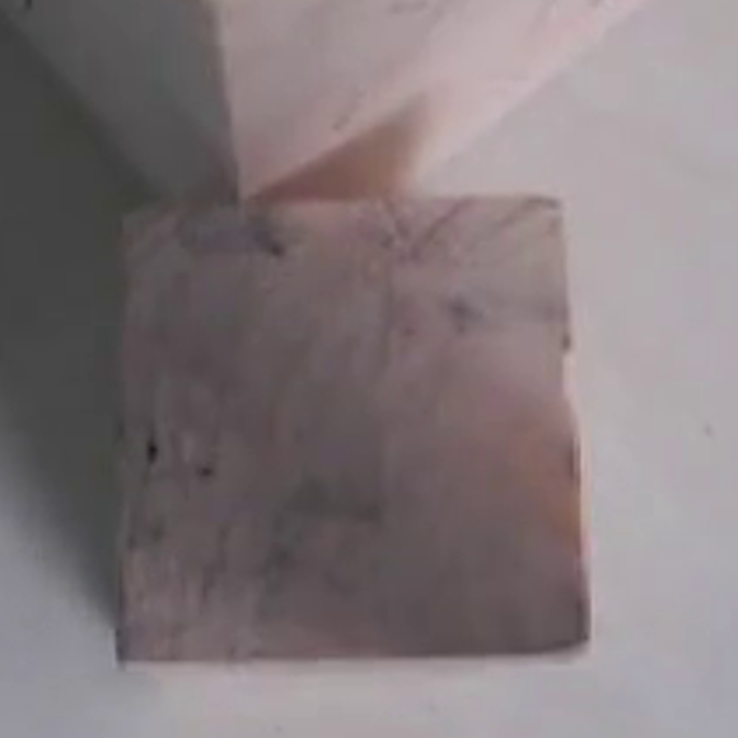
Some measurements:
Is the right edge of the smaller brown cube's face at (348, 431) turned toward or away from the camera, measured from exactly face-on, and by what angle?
1 degree toward the camera
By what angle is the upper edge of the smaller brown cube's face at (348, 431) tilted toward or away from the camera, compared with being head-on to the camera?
10 degrees away from the camera
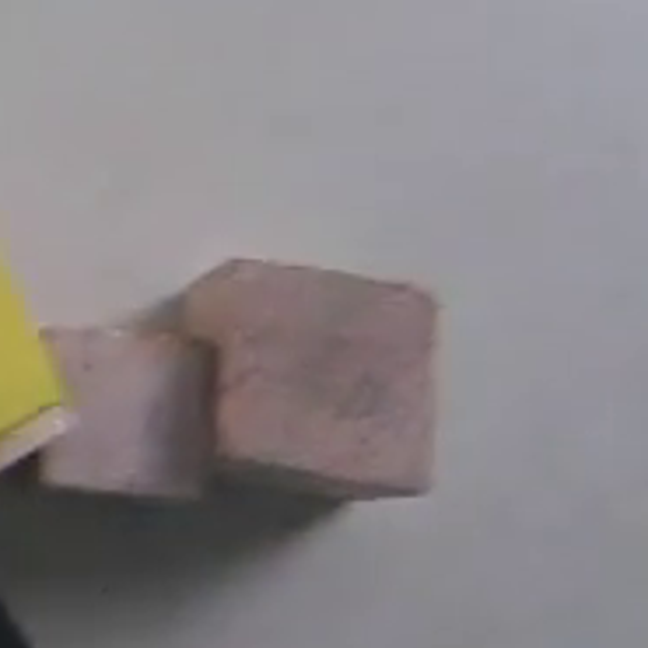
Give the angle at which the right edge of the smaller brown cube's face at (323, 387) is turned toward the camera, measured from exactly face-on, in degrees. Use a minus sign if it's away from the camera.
-19
